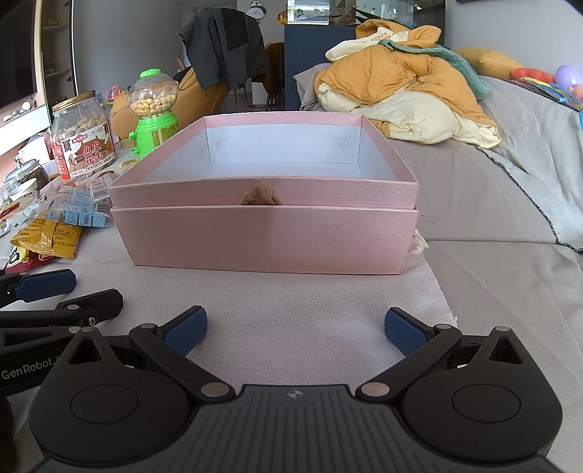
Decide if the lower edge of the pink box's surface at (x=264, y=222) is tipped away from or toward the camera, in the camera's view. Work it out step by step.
Normal (right, down, forward): [-0.06, 0.61, -0.79]
Result: Away from the camera.
